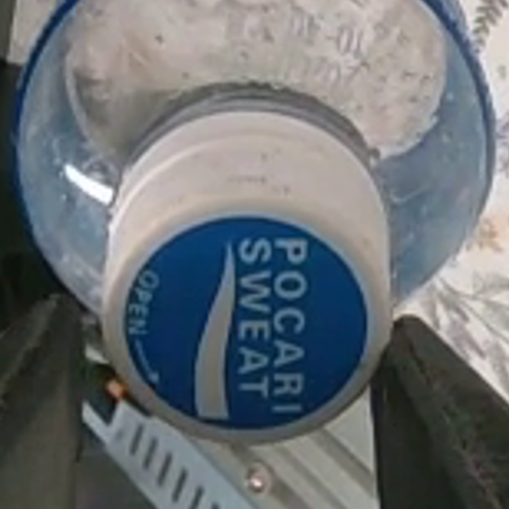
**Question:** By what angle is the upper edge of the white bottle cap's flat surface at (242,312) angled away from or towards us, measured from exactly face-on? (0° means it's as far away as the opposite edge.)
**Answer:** towards by 26°

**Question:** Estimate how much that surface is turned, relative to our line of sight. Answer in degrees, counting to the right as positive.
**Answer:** -4

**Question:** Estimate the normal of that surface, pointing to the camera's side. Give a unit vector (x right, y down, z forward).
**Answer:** [-0.06, 0.39, -0.92]

